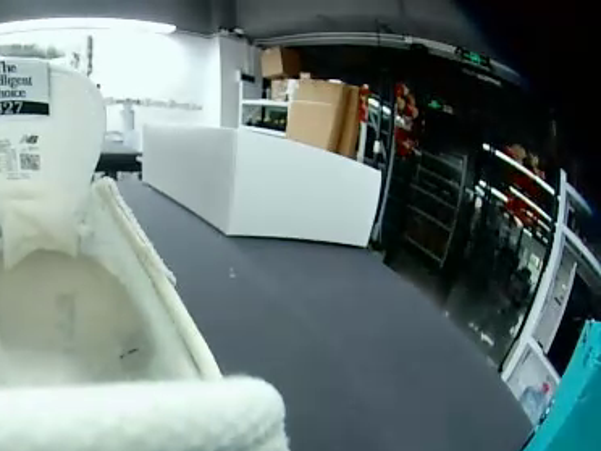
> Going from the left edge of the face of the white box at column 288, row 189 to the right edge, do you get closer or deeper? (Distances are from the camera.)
deeper
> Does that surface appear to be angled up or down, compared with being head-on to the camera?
down
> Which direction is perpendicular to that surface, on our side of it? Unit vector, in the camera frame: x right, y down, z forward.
(0.62, 0.35, -0.70)
